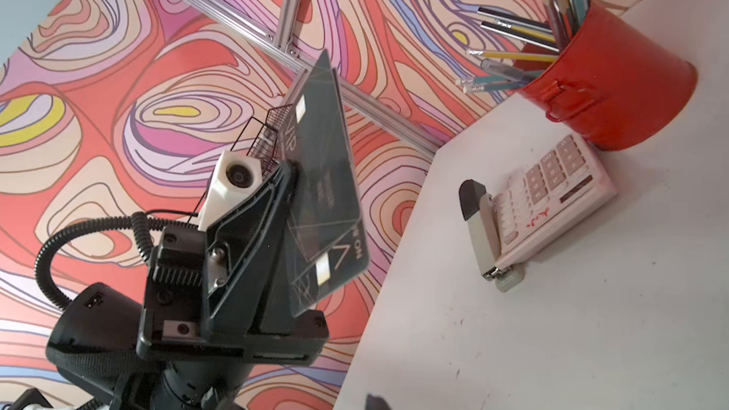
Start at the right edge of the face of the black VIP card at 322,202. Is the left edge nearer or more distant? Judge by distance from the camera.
More distant.
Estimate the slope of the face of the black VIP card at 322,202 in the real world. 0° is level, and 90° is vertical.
29 degrees.
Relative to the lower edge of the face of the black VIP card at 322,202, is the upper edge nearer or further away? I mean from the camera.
Further away.
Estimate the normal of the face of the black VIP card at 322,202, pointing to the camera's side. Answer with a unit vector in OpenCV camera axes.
(-0.79, -0.18, -0.59)
